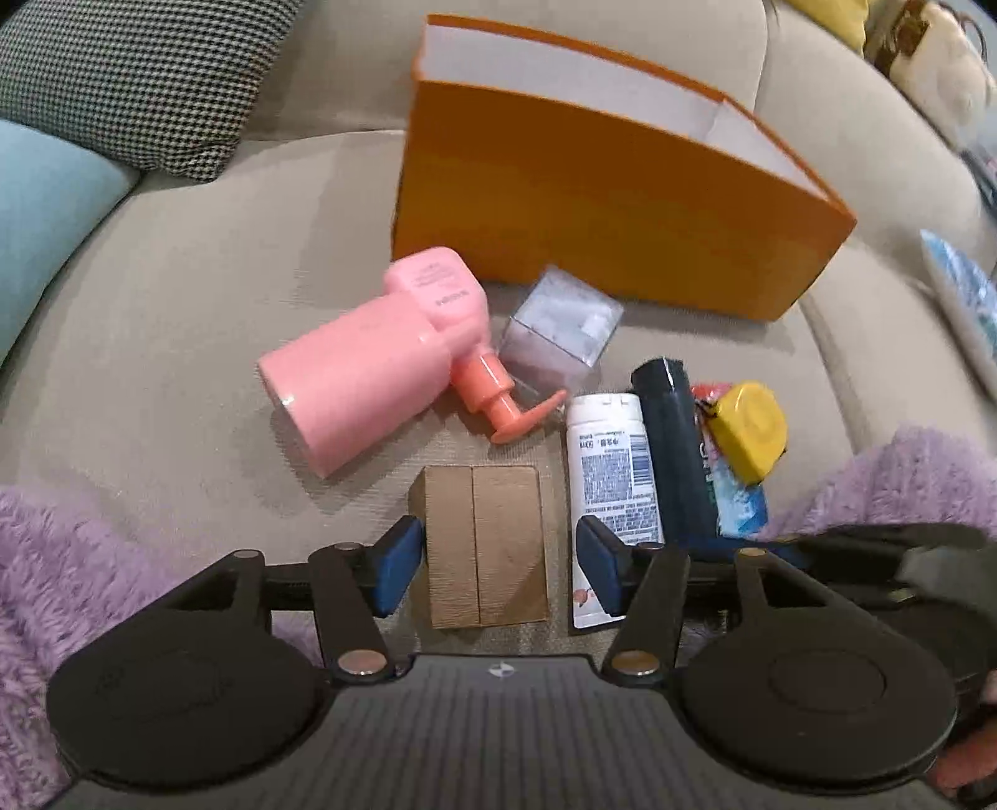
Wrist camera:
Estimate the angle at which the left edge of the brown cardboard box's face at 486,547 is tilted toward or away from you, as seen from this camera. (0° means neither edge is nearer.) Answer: toward me by 8 deg
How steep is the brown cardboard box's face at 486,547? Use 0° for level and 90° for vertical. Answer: 7 deg
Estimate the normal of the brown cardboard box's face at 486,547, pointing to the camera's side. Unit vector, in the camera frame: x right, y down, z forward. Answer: [0.16, -0.39, -0.91]
